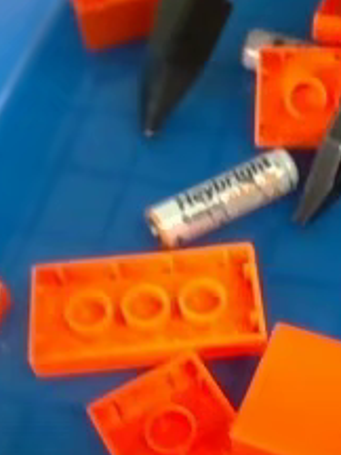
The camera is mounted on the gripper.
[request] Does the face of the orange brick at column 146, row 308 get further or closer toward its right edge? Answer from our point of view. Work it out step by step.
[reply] Normal (right, down, forward): x=-0.13, y=-0.54, z=-0.83
Result: Closer.
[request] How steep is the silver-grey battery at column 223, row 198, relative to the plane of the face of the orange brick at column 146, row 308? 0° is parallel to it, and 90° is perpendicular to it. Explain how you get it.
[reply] Ends: left column 153, row 234; right column 294, row 161
Axis, right to left (right, down, forward): x=-0.86, y=0.45, z=-0.24
Other normal: x=-0.13, y=-0.54, z=-0.83
Result: 4 degrees.
